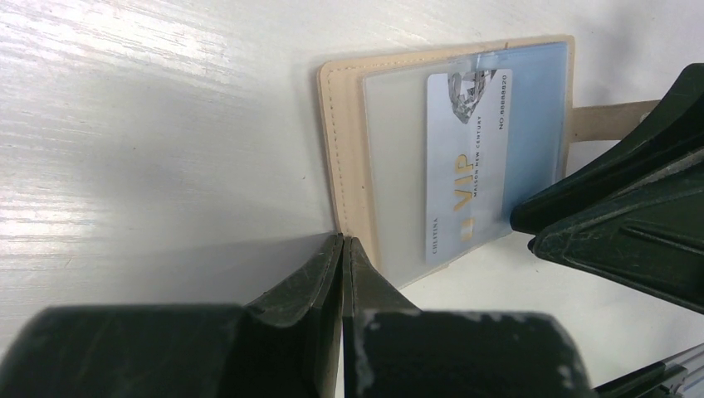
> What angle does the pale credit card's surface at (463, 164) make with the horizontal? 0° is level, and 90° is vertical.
2°
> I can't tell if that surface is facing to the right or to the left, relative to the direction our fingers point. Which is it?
Right
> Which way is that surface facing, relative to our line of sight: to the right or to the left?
Right
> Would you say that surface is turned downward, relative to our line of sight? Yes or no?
Yes
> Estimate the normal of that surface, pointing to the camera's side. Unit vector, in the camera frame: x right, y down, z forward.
(0.46, 0.25, -0.85)
